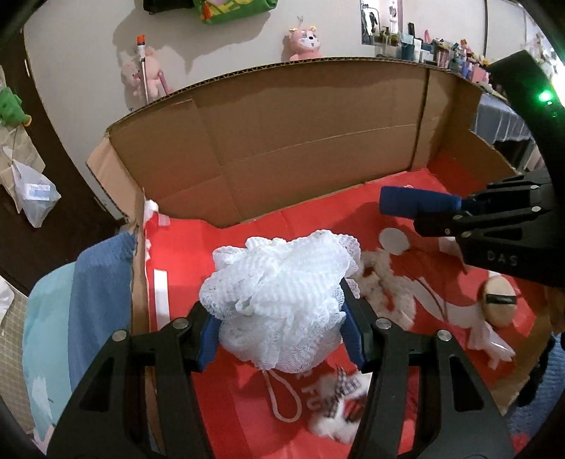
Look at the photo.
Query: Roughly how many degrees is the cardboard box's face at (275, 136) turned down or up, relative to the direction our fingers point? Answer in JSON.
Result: {"direction": "down", "degrees": 34}
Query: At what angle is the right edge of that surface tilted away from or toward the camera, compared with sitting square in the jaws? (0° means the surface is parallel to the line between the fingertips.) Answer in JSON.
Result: {"direction": "away", "degrees": 18}
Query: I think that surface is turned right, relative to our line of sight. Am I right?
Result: yes
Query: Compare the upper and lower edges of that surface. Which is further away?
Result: lower
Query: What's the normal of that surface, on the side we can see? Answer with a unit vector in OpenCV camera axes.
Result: (0.31, 0.74, -0.60)
